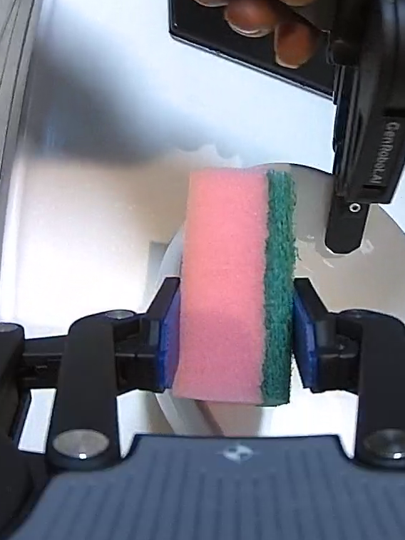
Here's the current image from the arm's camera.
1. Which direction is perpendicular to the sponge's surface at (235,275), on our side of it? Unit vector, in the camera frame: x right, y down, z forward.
(-0.21, -0.08, -0.97)
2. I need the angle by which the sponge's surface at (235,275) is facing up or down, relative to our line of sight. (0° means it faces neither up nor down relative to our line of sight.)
Up by 4°.
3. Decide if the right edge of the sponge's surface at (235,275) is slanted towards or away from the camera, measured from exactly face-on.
Towards.
